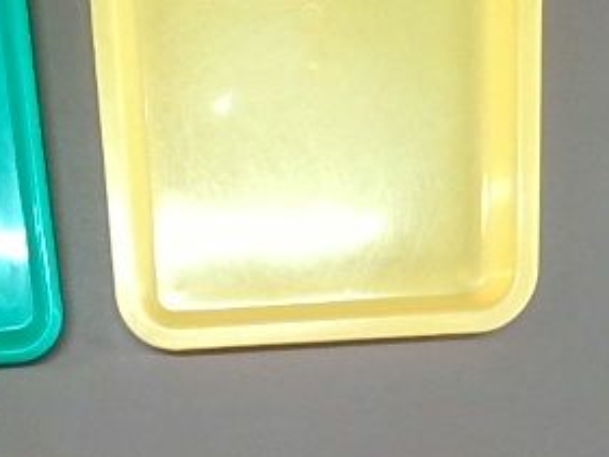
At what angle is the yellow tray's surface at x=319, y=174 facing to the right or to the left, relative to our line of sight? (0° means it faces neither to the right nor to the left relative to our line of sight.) Right by 7 degrees.
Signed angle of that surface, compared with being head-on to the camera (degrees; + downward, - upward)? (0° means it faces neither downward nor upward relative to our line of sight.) -10
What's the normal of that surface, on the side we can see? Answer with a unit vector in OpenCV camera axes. (0.10, -0.12, -0.99)
